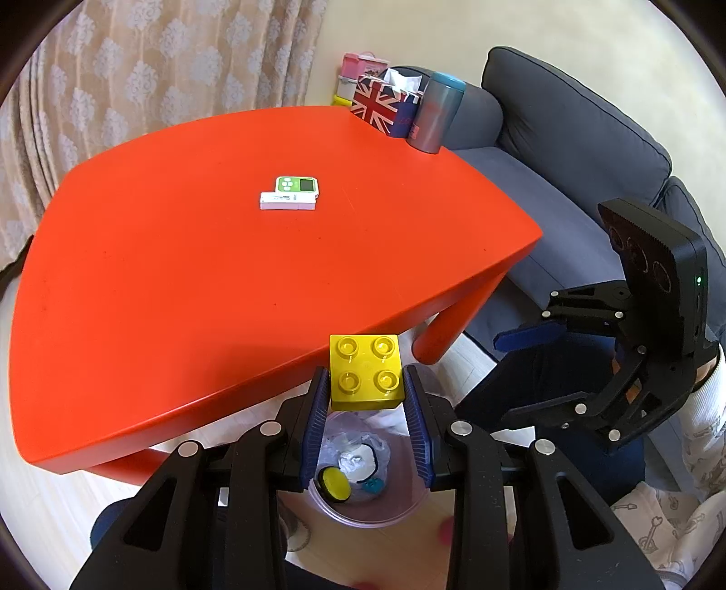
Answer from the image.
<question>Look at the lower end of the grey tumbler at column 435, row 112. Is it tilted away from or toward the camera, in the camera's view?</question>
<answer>Away from the camera</answer>
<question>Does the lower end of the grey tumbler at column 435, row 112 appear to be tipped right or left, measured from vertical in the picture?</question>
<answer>Left</answer>
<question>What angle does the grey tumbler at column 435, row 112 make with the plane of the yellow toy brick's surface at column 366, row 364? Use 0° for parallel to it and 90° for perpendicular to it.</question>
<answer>81 degrees</answer>
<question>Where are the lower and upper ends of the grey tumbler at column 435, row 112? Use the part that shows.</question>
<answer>column 420, row 150 and column 450, row 75</answer>
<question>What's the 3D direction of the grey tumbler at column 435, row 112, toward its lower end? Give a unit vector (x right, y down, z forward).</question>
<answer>[-0.24, 0.61, 0.76]</answer>
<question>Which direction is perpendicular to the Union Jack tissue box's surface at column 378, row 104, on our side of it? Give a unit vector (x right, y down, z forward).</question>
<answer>[-0.84, 0.30, -0.46]</answer>
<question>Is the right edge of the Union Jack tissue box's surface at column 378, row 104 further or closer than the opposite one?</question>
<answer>Closer</answer>
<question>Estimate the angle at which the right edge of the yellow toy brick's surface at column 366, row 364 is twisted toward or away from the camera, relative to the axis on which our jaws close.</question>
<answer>Away from the camera by 5 degrees</answer>
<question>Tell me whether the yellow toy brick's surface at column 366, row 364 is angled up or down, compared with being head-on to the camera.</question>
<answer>Up</answer>
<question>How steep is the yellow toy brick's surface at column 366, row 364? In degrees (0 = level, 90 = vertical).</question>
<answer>8 degrees</answer>
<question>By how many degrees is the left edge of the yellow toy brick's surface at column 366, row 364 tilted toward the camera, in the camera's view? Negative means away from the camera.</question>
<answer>6</answer>
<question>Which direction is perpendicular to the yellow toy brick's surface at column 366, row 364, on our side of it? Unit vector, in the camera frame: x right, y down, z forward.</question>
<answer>[0.09, -0.57, -0.82]</answer>
